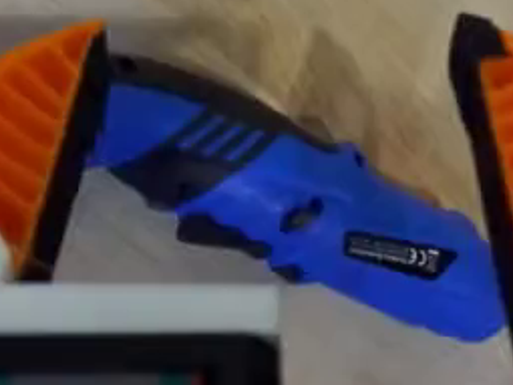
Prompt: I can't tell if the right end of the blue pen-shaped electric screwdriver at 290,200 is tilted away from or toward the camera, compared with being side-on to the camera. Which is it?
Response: Away

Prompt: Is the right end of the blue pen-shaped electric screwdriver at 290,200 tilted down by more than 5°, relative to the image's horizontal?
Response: Yes

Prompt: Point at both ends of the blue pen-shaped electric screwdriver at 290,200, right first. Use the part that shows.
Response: 508,308 and 89,100

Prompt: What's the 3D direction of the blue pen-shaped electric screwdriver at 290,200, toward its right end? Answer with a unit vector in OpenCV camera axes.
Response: (0.85, 0.41, 0.32)

